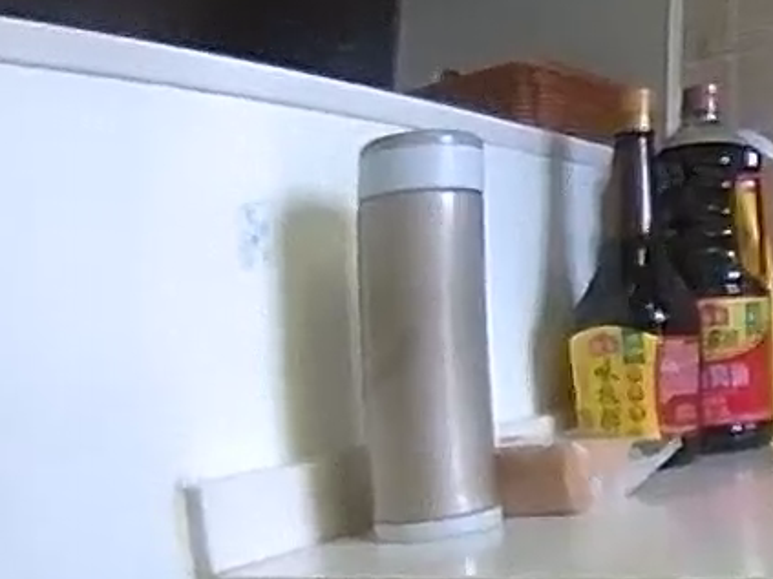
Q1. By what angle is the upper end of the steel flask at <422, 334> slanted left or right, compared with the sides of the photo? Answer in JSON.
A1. {"direction": "left", "degrees": 3}

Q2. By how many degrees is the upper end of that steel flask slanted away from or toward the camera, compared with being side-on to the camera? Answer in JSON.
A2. {"direction": "away", "degrees": 3}

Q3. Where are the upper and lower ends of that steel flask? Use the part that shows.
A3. <420, 130> and <440, 537>

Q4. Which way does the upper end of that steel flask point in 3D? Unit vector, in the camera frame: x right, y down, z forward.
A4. x=-0.07, y=-0.99, z=0.09

